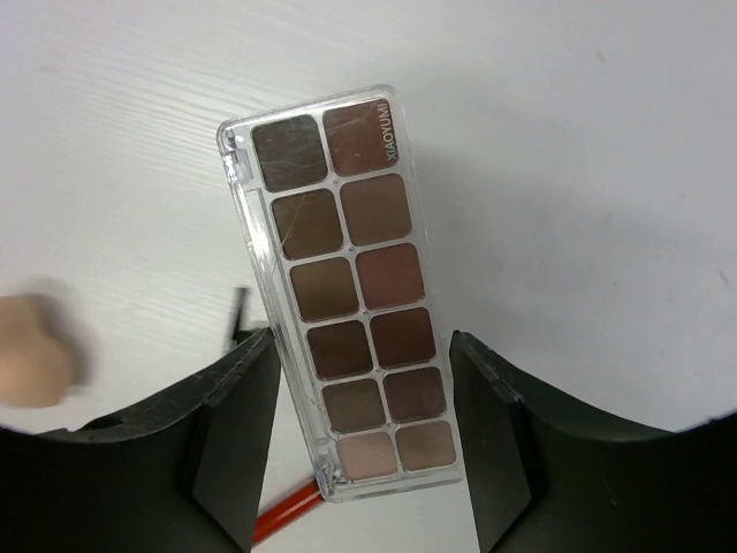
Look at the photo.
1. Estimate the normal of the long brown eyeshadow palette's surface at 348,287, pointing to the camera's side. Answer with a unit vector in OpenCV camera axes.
(0.02, 0.23, -0.97)
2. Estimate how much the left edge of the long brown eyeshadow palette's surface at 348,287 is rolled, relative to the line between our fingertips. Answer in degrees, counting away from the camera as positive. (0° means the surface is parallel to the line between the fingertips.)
-1
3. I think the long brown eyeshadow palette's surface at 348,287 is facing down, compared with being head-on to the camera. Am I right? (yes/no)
yes
